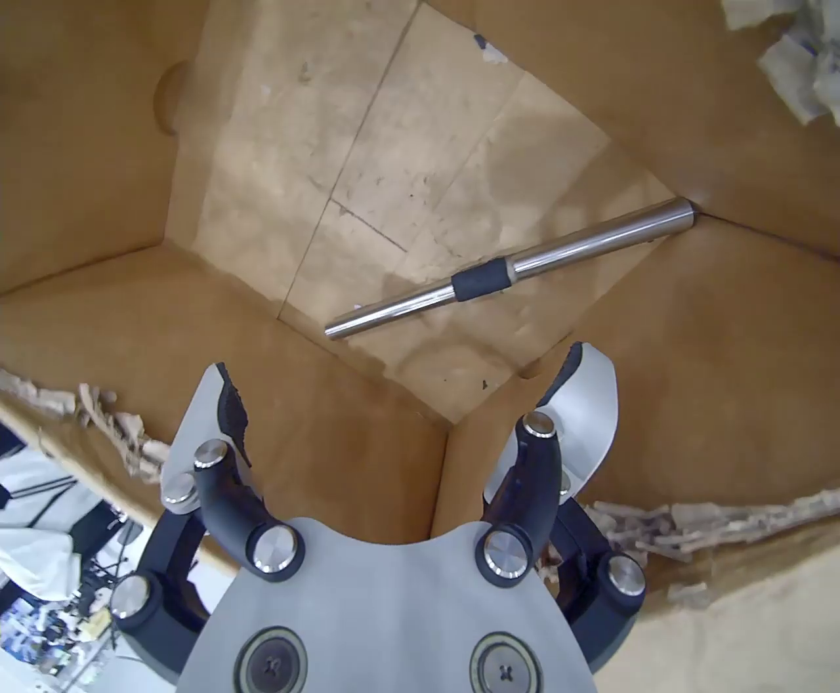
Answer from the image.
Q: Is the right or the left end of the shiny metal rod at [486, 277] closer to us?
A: right
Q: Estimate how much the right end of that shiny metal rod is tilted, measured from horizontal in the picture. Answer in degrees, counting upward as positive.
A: 19
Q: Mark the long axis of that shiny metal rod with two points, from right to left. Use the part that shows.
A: [693, 208] and [324, 333]
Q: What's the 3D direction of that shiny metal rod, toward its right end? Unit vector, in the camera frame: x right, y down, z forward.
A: x=0.89, y=-0.25, z=-0.38
